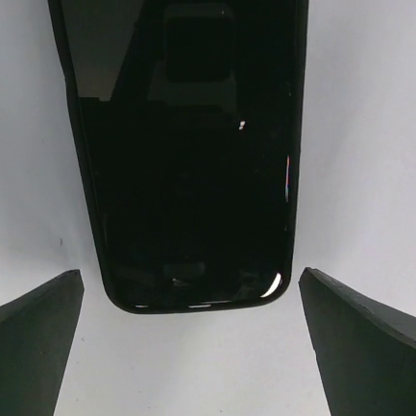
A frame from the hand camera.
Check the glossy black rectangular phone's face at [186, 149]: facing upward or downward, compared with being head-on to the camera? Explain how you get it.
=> Normal (right, down, forward): x=0.12, y=0.37, z=-0.92
Result: Down.
